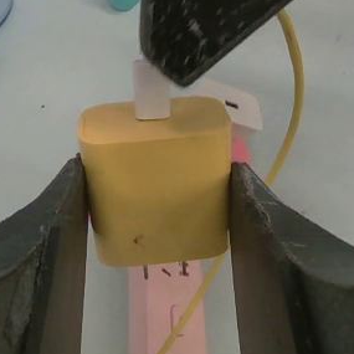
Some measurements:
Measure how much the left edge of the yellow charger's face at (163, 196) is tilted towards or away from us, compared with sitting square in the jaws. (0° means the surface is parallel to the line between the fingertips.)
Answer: 3 deg towards us
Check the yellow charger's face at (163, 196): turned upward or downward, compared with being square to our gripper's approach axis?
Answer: upward
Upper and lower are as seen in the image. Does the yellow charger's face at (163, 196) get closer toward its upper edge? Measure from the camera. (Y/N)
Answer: Y
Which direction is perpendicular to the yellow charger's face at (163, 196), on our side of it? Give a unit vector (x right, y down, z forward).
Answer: [0.06, 0.44, -0.90]
